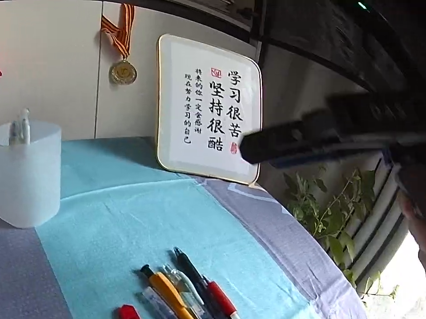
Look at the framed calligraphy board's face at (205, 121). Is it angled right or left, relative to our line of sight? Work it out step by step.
Normal (right, down, forward): [0.47, 0.01, -0.88]
Result: Right

